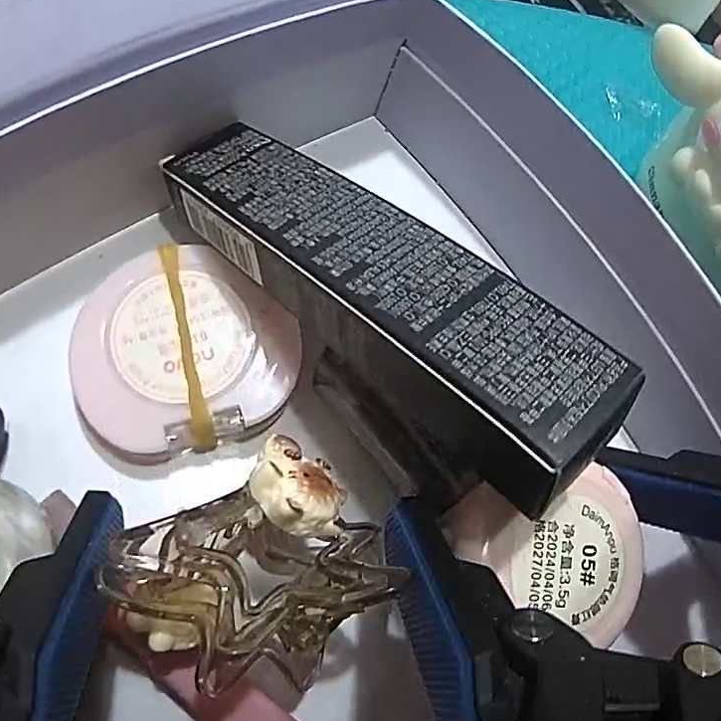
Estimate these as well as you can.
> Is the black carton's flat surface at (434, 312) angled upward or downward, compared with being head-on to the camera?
Up.
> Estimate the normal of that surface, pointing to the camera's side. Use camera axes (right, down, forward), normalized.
[-0.06, -0.60, -0.80]
